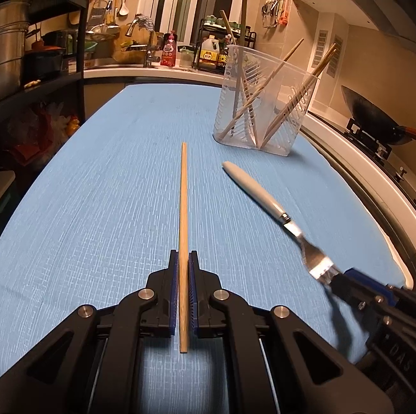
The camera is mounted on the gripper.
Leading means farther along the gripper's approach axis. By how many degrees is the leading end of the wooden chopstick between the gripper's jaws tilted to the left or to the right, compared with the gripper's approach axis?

0°

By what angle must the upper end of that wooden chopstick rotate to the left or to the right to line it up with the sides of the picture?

0°

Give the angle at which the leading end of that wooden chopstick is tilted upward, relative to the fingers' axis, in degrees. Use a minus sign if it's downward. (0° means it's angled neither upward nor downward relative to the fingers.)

27

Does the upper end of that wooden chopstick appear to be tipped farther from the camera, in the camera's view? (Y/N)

Y

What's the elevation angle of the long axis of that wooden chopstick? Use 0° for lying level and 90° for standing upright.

1°

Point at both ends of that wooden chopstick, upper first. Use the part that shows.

x=183, y=142 and x=183, y=353

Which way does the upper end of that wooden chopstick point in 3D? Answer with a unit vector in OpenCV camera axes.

[-0.09, -0.67, 0.74]

